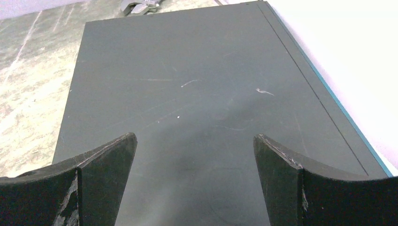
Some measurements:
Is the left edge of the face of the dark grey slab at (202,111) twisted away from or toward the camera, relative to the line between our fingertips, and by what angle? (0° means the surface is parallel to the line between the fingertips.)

1° away

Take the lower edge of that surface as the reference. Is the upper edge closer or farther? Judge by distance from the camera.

farther

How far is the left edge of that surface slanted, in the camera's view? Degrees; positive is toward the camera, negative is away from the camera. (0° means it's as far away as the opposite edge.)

-1

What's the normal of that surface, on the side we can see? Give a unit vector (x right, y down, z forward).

[-0.03, -0.57, -0.82]

